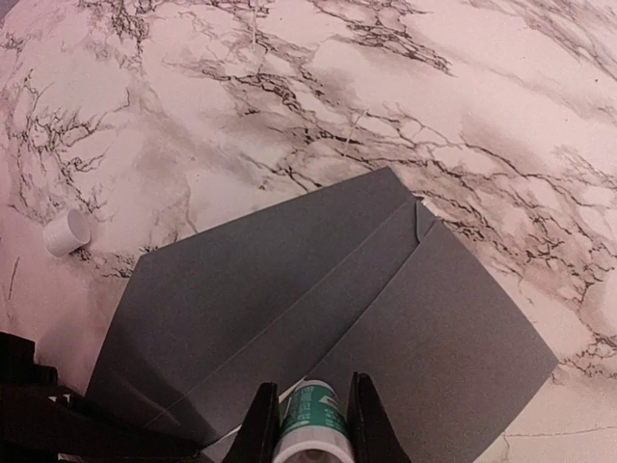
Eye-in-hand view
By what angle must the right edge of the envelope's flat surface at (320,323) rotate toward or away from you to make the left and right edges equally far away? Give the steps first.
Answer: Normal (right, down, forward): x=-0.08, y=-0.27, z=-0.96
Result: Turn it 3 degrees away from me
